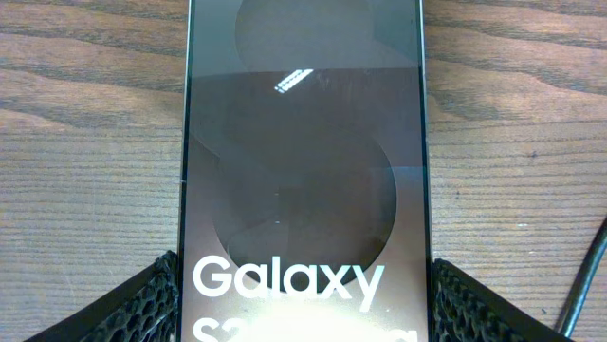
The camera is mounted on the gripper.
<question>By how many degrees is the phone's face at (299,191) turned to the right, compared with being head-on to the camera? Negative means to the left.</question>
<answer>-3</answer>
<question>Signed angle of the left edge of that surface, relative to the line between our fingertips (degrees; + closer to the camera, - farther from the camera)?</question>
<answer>-2</answer>
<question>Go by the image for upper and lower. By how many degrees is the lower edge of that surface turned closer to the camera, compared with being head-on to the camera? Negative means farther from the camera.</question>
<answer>-3</answer>
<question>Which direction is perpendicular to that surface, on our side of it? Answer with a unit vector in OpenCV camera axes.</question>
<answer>[-0.04, -0.01, -1.00]</answer>
